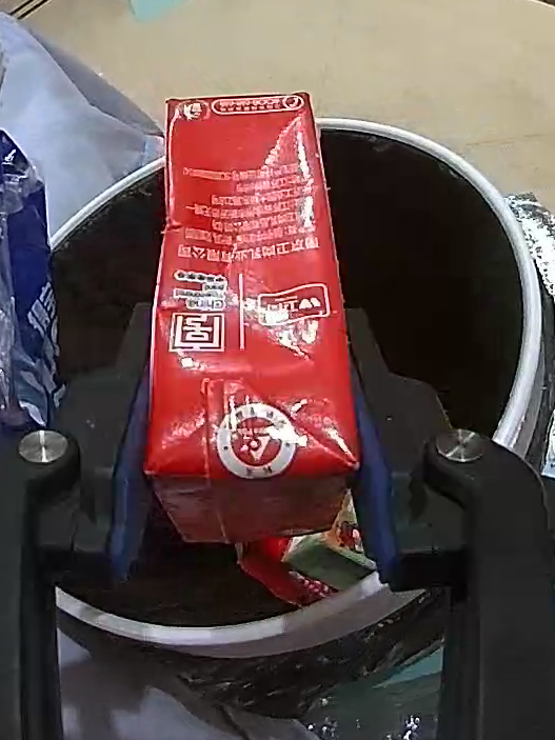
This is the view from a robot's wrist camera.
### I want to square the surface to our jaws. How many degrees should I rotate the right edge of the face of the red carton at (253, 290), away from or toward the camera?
turn it 5 degrees away from the camera

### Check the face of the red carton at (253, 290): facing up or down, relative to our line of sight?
up

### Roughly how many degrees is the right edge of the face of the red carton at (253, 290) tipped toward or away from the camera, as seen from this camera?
5 degrees toward the camera

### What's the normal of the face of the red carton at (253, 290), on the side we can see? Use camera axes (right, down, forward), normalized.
(-0.04, -0.41, -0.91)

